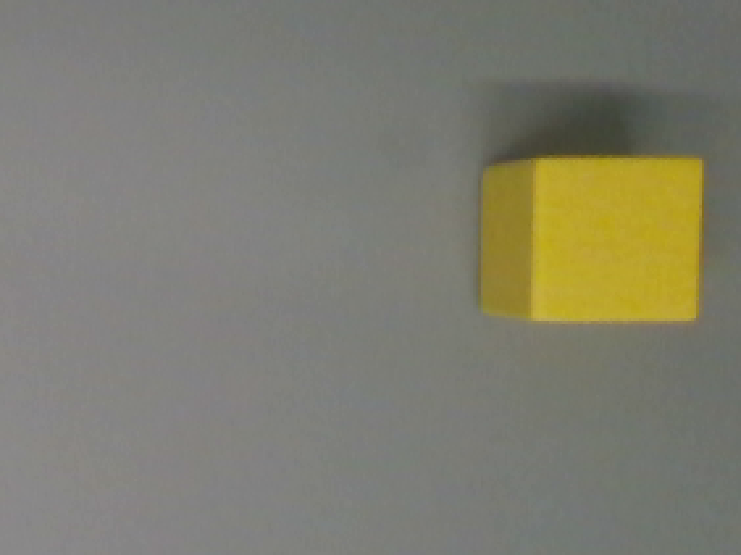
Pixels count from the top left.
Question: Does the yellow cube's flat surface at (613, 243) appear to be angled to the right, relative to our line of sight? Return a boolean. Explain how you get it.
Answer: Normal (right, down, forward): (0.25, 0.02, -0.97)
Result: True

